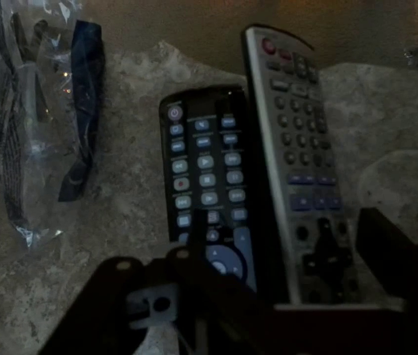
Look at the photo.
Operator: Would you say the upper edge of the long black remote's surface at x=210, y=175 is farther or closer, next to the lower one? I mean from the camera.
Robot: farther
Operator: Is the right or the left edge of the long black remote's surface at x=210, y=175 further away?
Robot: left
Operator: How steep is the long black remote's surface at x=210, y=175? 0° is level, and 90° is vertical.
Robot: 4 degrees
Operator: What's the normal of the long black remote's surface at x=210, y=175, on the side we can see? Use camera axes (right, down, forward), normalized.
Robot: x=-0.24, y=-0.17, z=-0.96
